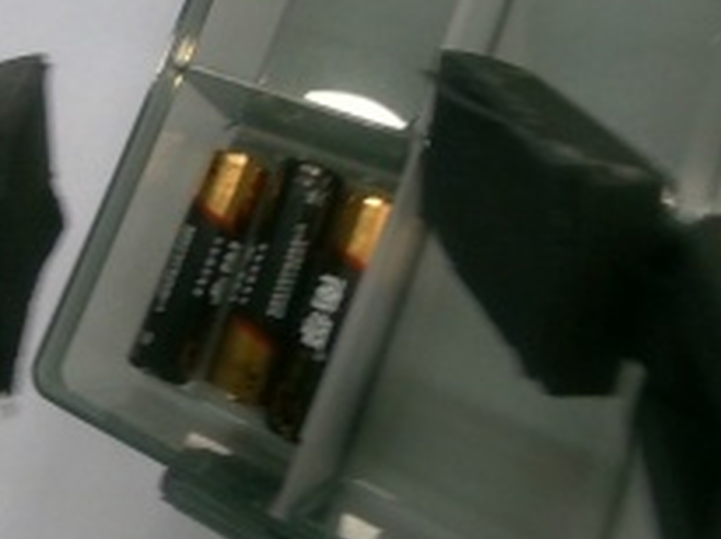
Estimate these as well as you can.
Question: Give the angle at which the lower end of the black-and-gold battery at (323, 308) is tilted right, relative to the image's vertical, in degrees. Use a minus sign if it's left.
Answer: -22

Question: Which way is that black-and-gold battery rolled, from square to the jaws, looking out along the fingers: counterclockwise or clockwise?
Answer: Clockwise

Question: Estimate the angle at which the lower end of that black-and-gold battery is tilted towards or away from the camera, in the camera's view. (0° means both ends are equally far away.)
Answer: 0°

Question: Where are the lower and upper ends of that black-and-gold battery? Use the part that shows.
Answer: (273, 431) and (372, 189)

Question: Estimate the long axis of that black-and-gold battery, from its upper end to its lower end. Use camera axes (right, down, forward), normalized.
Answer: x=-0.38, y=0.92, z=-0.07

